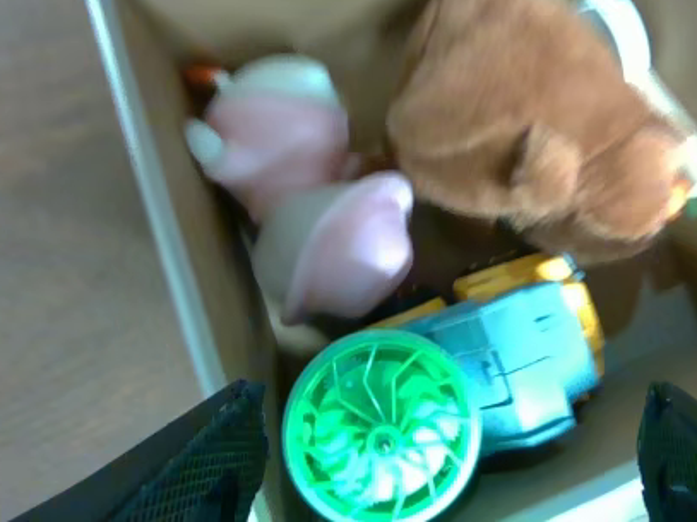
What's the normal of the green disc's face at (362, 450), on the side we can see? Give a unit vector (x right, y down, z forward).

(-0.17, -0.15, -0.97)

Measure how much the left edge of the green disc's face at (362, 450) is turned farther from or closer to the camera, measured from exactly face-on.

8° farther.

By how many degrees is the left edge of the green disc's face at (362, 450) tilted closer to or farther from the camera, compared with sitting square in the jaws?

1° farther.

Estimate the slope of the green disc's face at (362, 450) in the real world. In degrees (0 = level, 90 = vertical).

10°.

